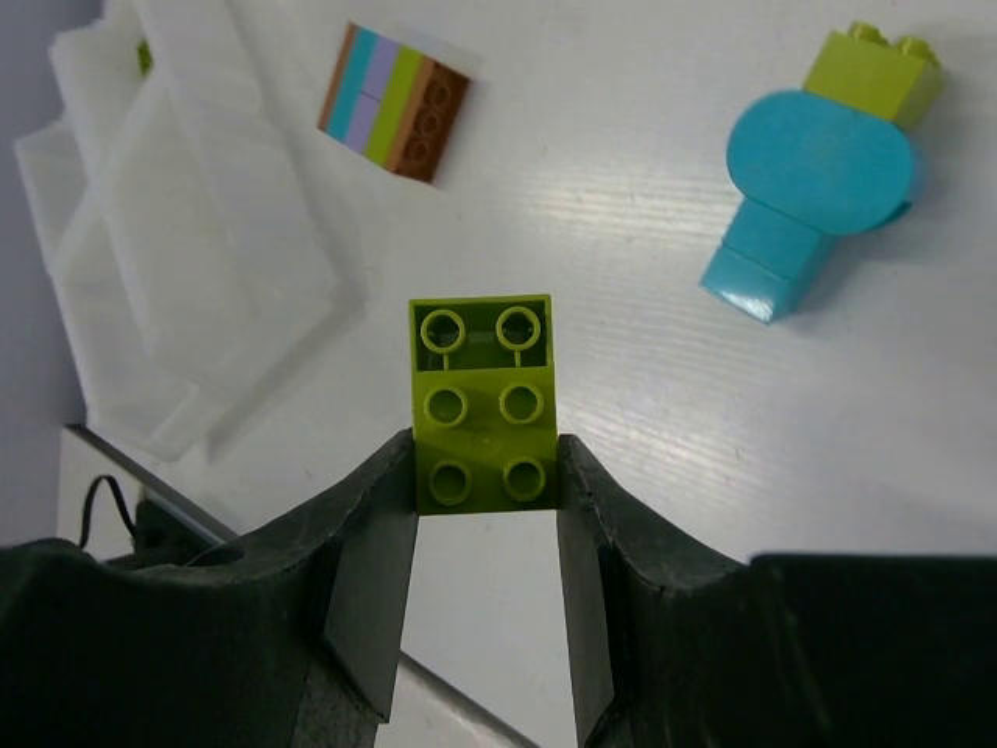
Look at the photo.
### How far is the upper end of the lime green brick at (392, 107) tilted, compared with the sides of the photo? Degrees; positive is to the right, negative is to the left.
19

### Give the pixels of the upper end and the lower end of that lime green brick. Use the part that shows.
(412, 49) and (373, 162)

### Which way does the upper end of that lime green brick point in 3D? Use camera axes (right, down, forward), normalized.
x=0.40, y=-0.84, z=-0.37

